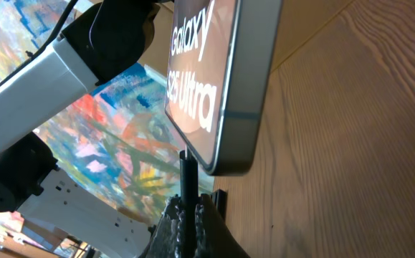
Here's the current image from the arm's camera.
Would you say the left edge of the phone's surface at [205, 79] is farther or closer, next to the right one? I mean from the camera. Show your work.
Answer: Normal (right, down, forward): (-0.94, -0.07, -0.32)
Result: Farther
